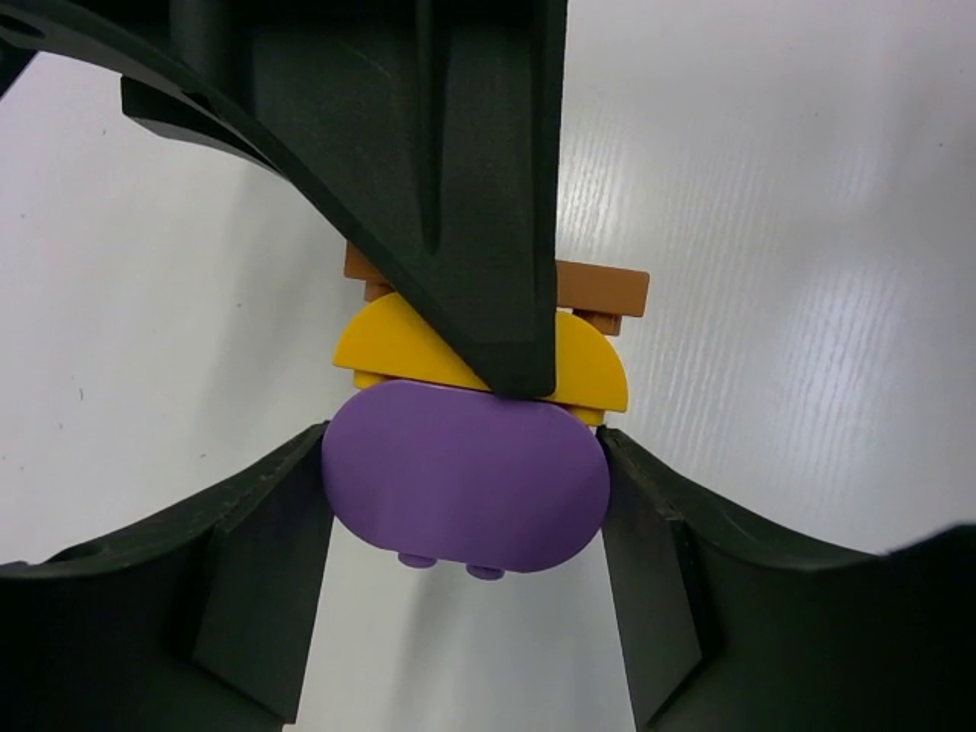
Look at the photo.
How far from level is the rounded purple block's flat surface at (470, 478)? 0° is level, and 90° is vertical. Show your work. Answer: Normal (right, down, forward): (-0.07, 0.06, -1.00)
Up: (-0.12, -0.13, -0.98)
Result: 11 degrees.
